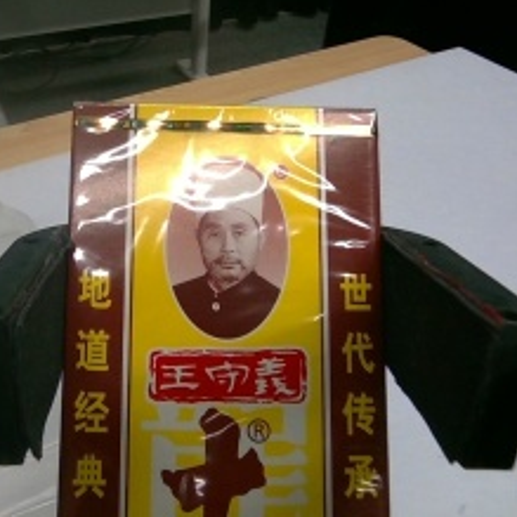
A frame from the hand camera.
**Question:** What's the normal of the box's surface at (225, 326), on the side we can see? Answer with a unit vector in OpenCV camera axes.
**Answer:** (0.17, -0.15, -0.97)

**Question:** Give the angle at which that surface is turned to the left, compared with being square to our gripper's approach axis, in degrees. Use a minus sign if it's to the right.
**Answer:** 0

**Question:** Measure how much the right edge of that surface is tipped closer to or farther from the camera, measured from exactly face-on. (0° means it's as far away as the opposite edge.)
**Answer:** 6° farther

